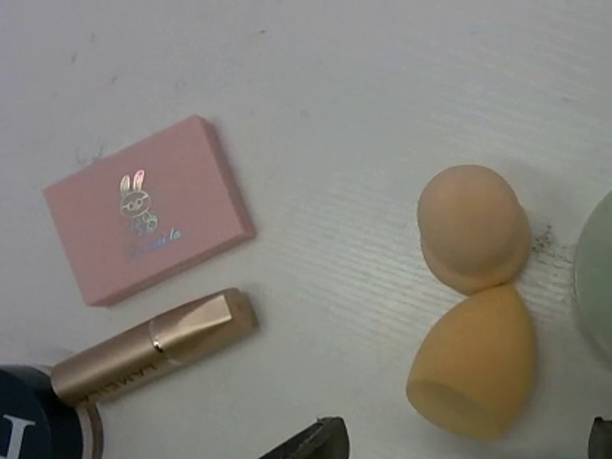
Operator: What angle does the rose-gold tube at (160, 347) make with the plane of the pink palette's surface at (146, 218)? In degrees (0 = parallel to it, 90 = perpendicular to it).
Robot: 0°
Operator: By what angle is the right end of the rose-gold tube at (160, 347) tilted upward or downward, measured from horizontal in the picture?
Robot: up by 24°
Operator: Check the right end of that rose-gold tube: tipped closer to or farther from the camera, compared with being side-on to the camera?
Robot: closer
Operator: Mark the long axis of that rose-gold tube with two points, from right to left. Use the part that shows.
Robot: (252, 306) and (56, 394)
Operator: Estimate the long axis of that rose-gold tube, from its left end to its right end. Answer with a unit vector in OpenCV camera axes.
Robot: [0.87, -0.42, -0.27]
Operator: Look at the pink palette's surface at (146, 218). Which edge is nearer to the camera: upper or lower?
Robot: lower
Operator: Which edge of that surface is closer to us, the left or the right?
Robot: right
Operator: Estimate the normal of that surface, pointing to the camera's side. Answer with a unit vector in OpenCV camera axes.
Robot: [-0.38, -0.18, -0.91]
